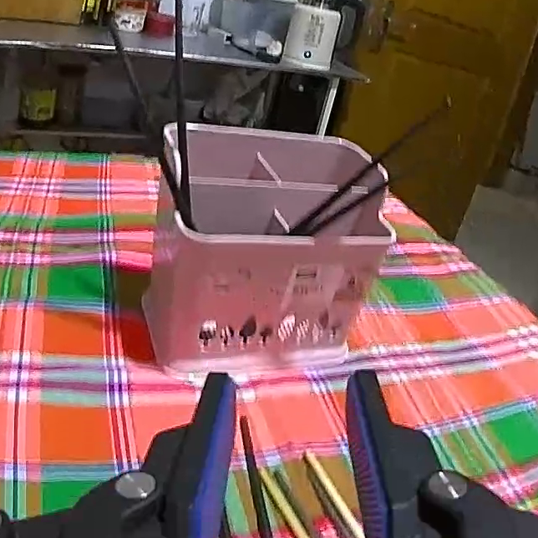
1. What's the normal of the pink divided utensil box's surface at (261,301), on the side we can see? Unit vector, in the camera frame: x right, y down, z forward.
x=0.32, y=0.61, z=-0.72
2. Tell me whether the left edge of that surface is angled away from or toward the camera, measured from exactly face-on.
toward
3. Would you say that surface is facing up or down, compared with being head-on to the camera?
down
